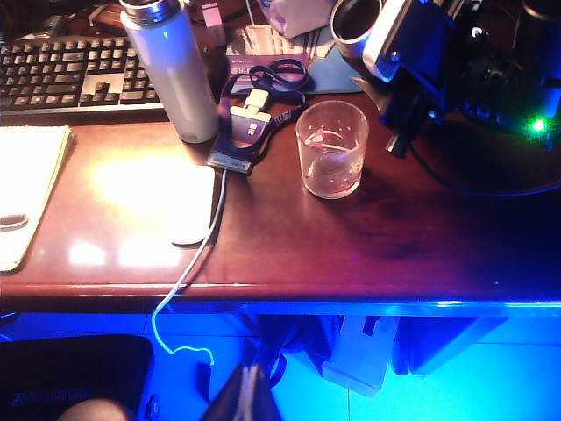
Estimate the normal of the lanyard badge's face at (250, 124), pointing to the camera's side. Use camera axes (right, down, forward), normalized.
(-0.09, -0.46, -0.88)
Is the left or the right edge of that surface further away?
Left.
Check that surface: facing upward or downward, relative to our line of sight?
Up.
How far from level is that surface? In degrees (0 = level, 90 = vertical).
1 degree.
